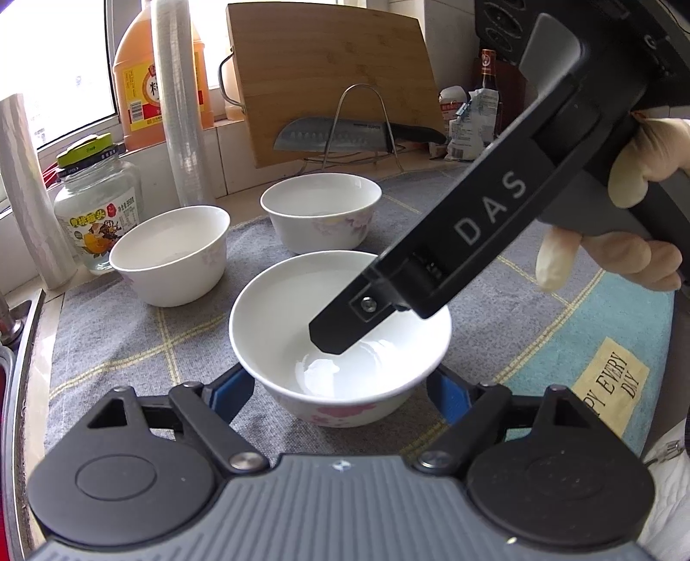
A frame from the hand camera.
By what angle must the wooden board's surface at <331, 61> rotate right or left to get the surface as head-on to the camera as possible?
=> turn it 32° left
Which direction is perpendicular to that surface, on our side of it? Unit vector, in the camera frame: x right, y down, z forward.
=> x=0.53, y=0.19, z=-0.83
